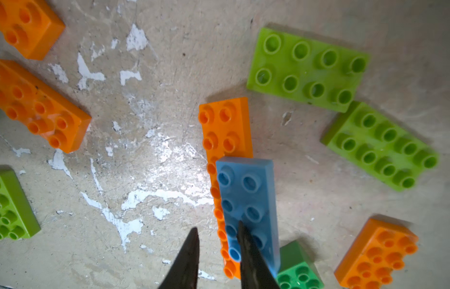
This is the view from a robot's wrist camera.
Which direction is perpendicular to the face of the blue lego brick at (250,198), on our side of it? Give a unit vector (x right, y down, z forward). (-0.47, 0.25, -0.85)
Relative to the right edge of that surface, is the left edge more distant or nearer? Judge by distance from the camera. More distant.
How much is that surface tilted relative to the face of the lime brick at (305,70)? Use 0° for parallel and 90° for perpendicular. 26 deg.
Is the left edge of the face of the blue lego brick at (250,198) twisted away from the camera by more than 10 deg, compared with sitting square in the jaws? Yes.
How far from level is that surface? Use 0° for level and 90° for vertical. 26 deg.
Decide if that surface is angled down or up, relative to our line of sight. Down.
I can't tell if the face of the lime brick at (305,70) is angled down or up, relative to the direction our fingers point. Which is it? Up.
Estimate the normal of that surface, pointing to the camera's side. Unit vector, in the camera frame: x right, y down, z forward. (-0.04, 0.32, -0.95)
